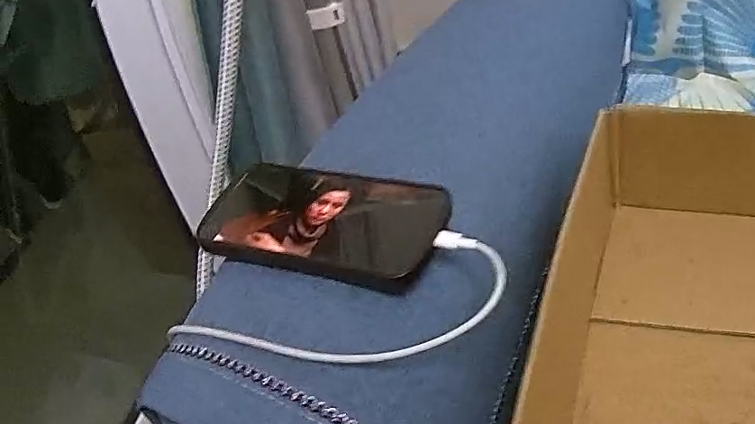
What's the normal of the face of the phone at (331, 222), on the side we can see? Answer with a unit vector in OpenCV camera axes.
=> x=-0.21, y=-0.74, z=-0.64
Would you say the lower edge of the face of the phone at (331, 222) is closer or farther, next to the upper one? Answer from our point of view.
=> closer
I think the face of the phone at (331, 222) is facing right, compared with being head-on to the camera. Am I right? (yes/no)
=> no
